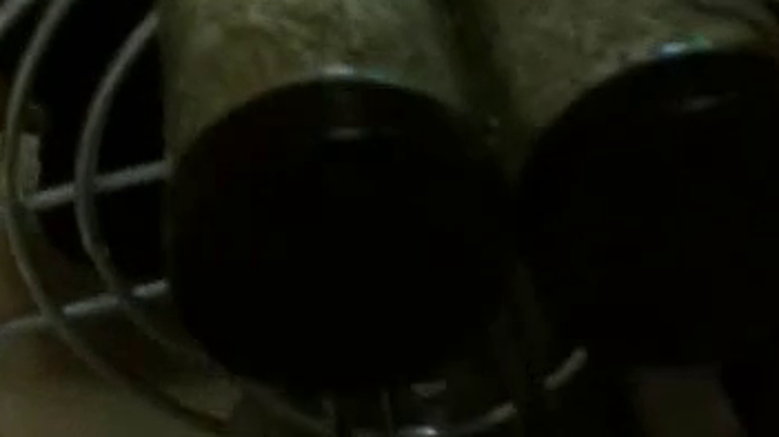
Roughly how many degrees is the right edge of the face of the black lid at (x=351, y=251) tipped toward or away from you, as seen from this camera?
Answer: away by 4°
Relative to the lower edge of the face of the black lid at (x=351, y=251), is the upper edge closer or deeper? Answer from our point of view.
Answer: closer
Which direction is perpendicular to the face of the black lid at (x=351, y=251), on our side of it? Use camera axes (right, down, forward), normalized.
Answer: [0.08, 0.50, -0.86]
